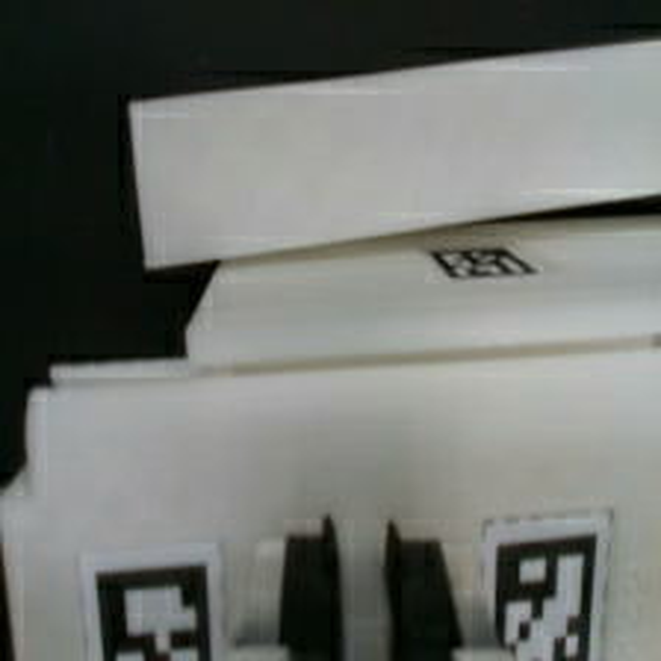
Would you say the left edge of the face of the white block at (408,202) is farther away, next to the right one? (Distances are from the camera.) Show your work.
Normal (right, down, forward): x=0.09, y=0.23, z=-0.97
Result: no
